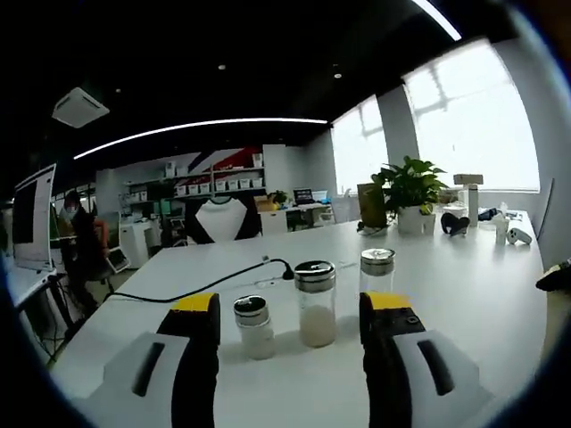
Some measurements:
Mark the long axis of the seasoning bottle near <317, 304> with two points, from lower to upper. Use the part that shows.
<319, 347> and <314, 261>
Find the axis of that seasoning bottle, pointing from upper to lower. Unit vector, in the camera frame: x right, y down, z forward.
[0.10, 0.99, 0.09]
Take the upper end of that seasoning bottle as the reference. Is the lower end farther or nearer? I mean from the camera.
farther
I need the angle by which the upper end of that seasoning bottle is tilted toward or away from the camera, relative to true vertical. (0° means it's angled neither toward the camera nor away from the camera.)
0 degrees
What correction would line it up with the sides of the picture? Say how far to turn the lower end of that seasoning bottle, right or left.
turn it 3 degrees left
